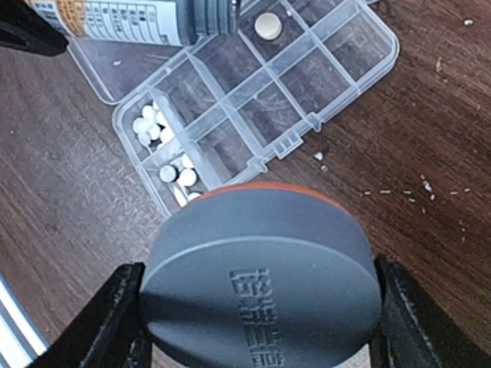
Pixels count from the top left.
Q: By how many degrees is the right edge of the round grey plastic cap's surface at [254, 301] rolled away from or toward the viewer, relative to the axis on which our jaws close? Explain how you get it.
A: Normal (right, down, forward): x=-0.02, y=0.52, z=-0.86
Line between the fingertips: x=1.00, y=-0.01, z=-0.03
Result: 0°
